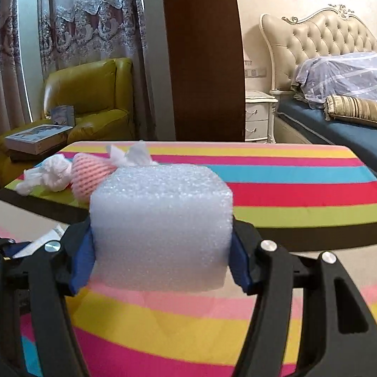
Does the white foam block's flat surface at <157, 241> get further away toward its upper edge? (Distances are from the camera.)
No
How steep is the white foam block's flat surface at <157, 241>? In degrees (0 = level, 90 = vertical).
68 deg
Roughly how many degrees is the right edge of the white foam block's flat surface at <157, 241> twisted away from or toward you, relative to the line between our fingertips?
2 deg toward
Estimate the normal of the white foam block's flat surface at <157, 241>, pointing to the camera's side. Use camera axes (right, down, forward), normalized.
[0.10, 0.20, -0.97]
